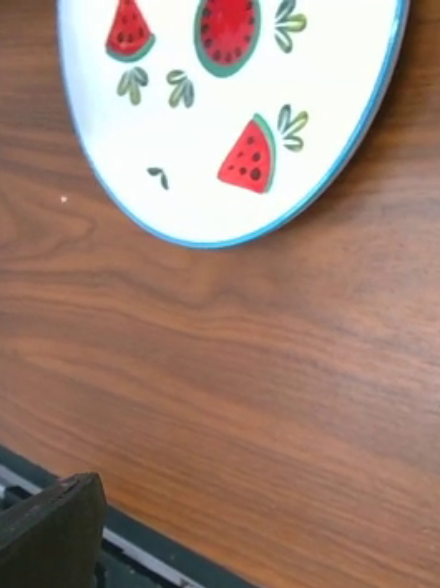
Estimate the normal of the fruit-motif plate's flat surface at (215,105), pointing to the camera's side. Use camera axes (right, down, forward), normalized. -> x=-0.69, y=0.05, z=-0.73
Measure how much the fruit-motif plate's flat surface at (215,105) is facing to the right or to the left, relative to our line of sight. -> left by 44°
